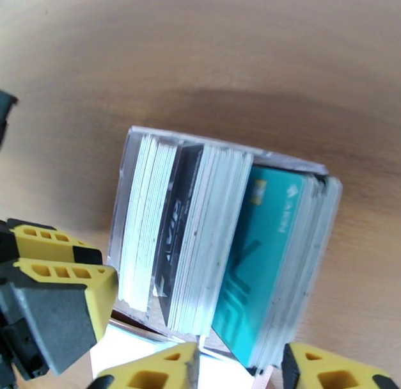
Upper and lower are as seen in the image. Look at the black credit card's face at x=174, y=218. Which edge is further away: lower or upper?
Upper.
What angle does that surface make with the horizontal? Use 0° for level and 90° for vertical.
47°.
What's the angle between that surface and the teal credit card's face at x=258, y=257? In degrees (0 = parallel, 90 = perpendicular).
2°.
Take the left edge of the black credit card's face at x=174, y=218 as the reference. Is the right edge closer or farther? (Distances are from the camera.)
Closer.
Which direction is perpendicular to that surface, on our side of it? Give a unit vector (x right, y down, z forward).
(-0.85, -0.15, -0.51)
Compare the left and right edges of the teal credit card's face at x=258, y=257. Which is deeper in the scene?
Left.
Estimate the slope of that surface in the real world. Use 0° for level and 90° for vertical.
50°.
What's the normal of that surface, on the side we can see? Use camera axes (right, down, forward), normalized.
(-0.86, -0.15, -0.48)
